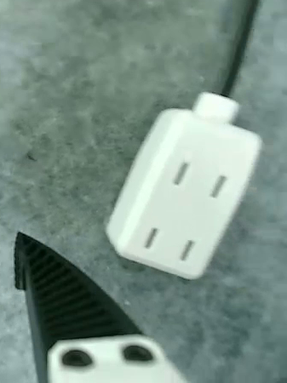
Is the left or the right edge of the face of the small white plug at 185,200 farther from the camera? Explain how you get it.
Normal (right, down, forward): x=0.28, y=0.21, z=-0.94
Result: the right edge
